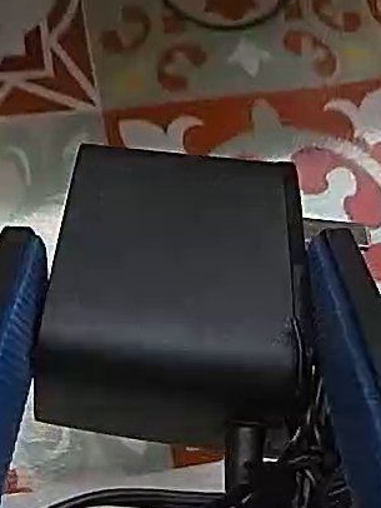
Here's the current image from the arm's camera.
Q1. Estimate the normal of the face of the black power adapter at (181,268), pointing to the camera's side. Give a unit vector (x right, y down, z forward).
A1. x=0.06, y=-0.61, z=-0.79

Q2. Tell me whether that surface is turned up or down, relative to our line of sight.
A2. up

